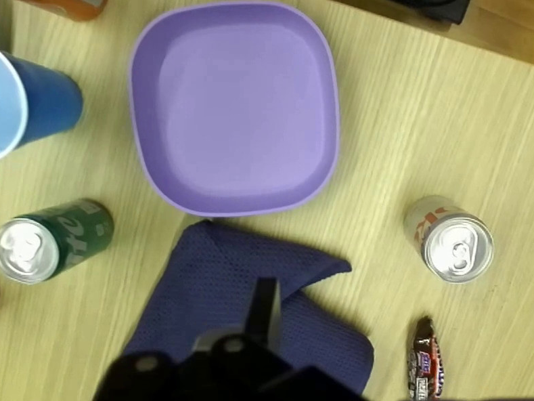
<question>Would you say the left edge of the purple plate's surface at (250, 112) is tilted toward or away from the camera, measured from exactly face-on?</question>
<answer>Away from the camera.</answer>
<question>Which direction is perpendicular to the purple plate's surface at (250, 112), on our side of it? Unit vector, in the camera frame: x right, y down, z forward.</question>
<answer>[-0.11, 0.14, -0.98]</answer>
